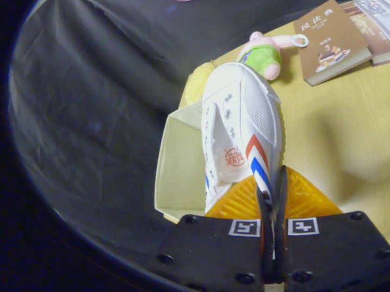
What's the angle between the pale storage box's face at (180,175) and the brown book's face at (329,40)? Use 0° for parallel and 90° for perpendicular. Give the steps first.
Normal (right, down, forward): (0.60, -0.16, -0.78)
Other normal: (-0.91, -0.23, -0.34)
Result: 75 degrees

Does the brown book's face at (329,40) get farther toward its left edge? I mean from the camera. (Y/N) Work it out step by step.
Normal (right, down, forward): (-0.91, -0.23, -0.34)
Result: Y

